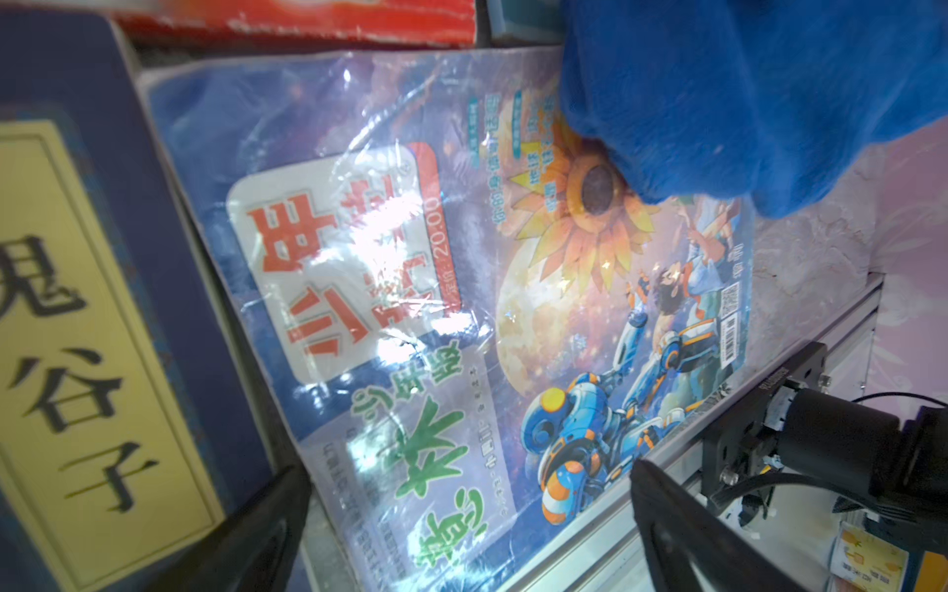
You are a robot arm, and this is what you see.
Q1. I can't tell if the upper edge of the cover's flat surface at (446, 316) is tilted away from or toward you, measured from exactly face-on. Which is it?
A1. Toward

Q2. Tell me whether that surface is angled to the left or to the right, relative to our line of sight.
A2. Right

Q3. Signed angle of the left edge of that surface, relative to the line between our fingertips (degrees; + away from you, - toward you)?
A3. -30

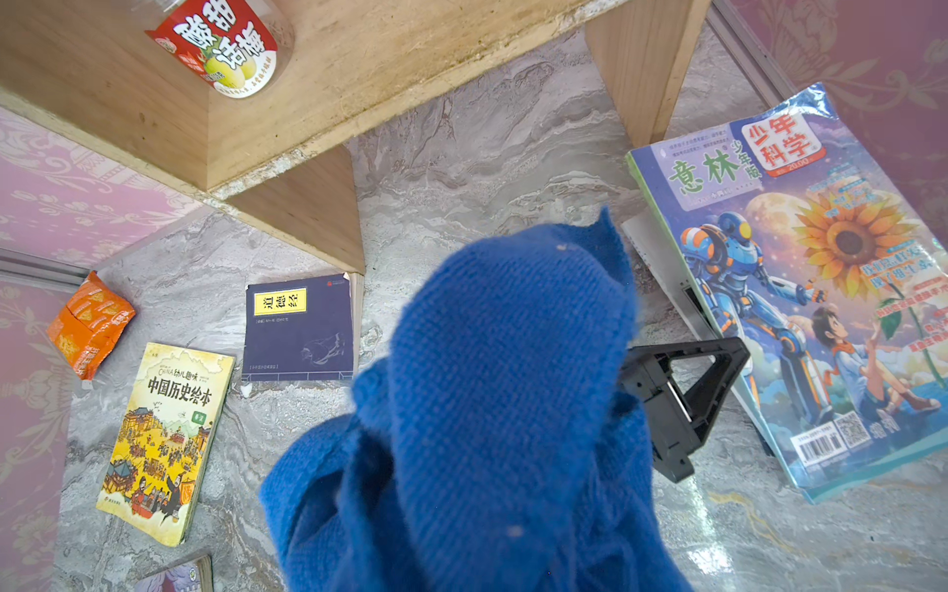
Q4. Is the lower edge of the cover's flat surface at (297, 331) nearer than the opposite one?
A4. Yes

